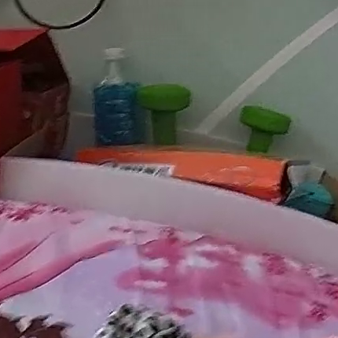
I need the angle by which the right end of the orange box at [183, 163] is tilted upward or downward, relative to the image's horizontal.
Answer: 8 deg downward
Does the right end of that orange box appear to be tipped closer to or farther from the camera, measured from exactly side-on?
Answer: closer to the camera
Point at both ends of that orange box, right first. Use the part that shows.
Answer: [288, 183] and [76, 154]
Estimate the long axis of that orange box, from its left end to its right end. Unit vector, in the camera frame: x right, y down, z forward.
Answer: x=0.89, y=0.12, z=-0.44
